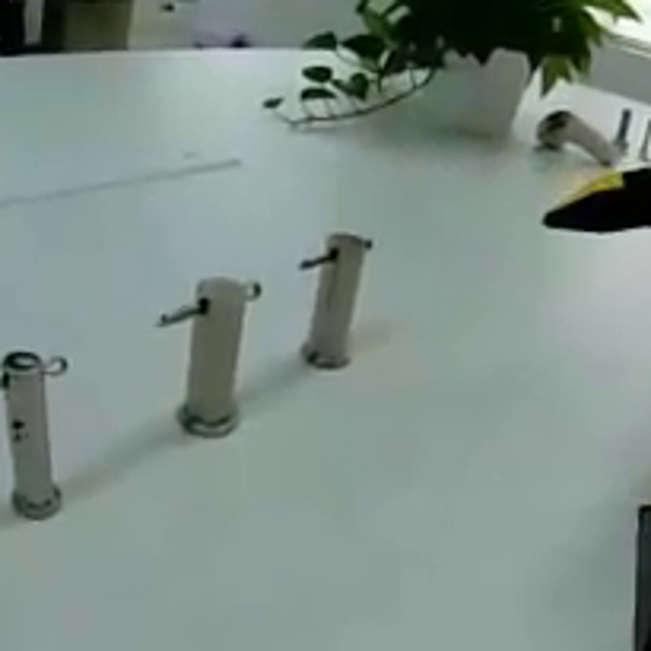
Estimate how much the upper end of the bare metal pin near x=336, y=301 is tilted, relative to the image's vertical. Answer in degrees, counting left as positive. -10
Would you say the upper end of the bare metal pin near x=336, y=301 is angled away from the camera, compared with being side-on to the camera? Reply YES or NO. NO
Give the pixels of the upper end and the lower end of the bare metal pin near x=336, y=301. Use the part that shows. x=347, y=234 and x=324, y=368
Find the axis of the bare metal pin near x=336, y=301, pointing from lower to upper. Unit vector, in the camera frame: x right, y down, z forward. [0.15, -0.88, -0.45]
